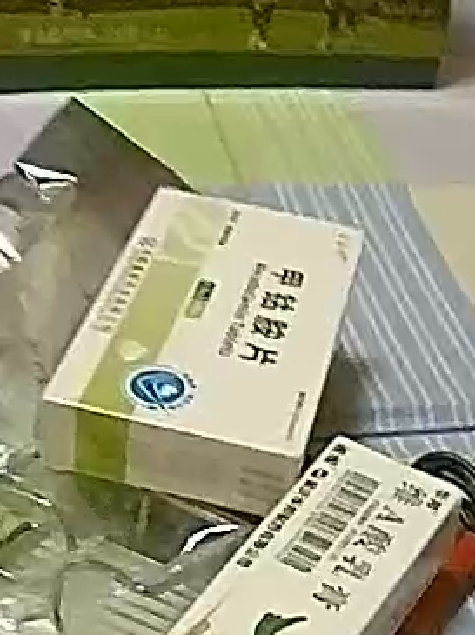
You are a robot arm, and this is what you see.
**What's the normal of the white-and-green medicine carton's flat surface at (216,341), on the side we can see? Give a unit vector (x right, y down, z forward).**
x=0.12, y=-0.81, z=-0.58

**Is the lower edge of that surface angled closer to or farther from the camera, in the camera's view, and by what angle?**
53° closer to the camera

